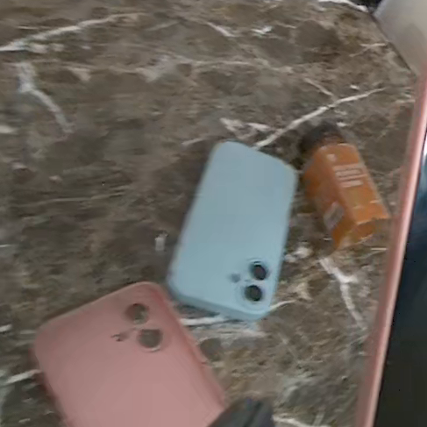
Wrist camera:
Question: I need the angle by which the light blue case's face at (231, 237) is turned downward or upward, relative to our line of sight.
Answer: up by 35°

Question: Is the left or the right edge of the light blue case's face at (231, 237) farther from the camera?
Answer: right

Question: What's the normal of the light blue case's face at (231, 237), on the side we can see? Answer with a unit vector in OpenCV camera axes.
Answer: [0.34, -0.57, -0.75]

